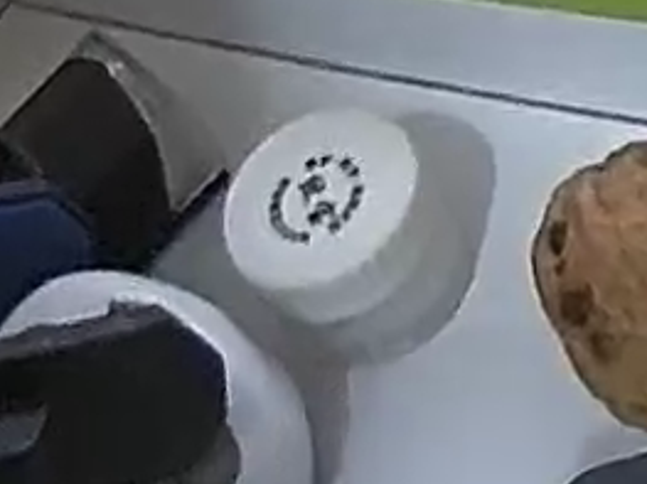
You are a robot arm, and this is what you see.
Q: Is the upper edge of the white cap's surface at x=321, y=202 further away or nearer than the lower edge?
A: further away
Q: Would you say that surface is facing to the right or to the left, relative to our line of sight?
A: left
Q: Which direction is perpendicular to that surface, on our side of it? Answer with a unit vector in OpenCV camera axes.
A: x=-0.42, y=-0.54, z=-0.73
